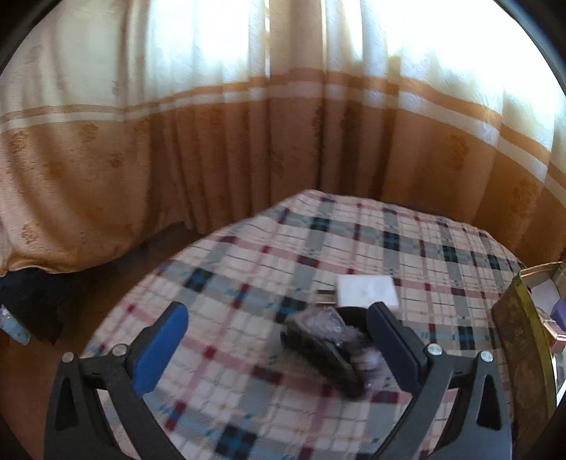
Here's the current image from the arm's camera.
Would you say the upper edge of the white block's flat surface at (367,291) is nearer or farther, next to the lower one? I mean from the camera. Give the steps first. Normal (right, down, forward): (-0.03, -0.79, -0.61)
Result: Farther
